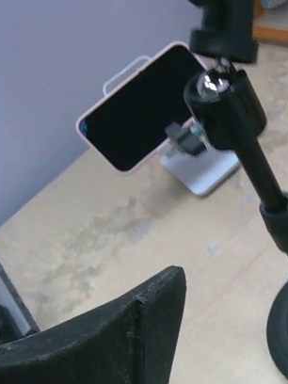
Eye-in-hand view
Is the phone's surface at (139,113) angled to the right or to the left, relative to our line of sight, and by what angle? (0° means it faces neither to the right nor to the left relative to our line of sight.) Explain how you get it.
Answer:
Normal (right, down, forward): (-0.05, -0.01, -1.00)
Result: 3° left
